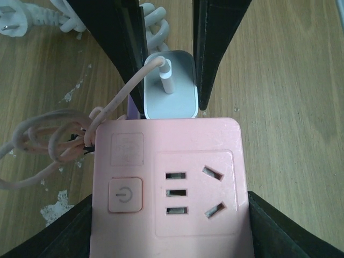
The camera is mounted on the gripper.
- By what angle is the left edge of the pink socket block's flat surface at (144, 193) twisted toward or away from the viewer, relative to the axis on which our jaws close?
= 0 deg.
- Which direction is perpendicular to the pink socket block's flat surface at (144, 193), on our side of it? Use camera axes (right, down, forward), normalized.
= (-0.01, -0.25, -0.97)
